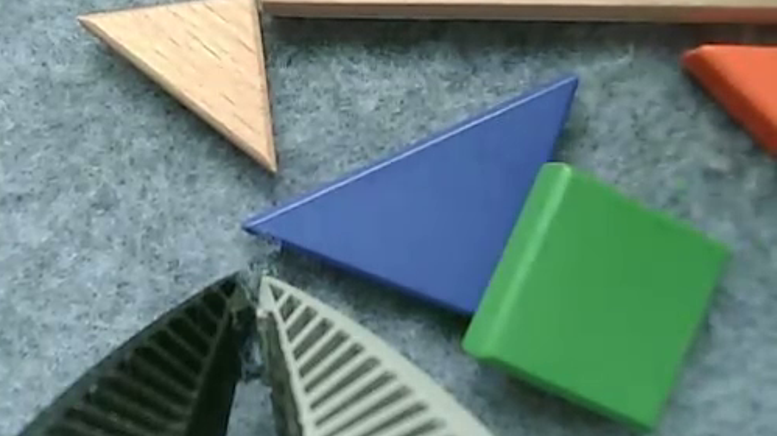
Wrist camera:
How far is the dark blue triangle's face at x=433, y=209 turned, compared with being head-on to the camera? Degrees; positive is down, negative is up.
-2
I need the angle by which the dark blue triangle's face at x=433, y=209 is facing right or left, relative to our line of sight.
Right by 8 degrees
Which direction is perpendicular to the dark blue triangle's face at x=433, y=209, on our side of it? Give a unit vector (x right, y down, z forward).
x=0.08, y=-0.03, z=-1.00
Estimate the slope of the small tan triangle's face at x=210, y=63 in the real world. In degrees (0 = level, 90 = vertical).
4 degrees
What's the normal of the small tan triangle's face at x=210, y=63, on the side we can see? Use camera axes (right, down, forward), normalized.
x=0.13, y=-0.02, z=-0.99
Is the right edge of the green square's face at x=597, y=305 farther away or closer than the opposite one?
Farther away
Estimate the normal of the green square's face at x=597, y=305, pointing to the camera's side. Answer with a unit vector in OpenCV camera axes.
x=0.29, y=0.06, z=-0.96
